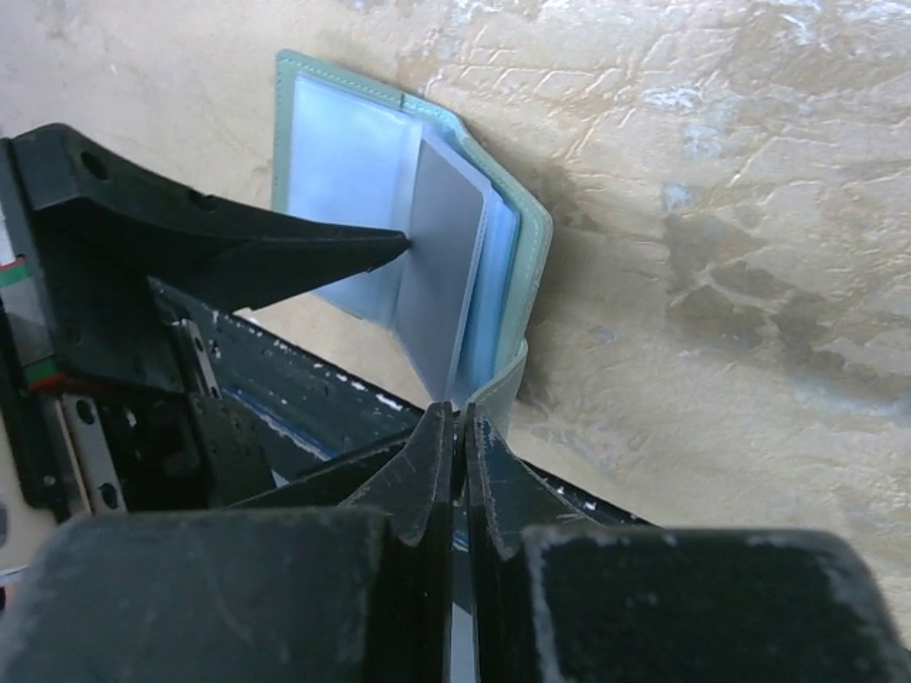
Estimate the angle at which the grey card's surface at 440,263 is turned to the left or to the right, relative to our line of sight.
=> Left by 66 degrees
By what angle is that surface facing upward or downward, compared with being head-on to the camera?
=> Down by 2 degrees
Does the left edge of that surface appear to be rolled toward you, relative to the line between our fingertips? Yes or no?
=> No
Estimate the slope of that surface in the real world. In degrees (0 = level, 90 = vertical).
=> 27 degrees
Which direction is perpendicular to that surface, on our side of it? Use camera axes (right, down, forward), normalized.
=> [-0.91, 0.07, -0.42]
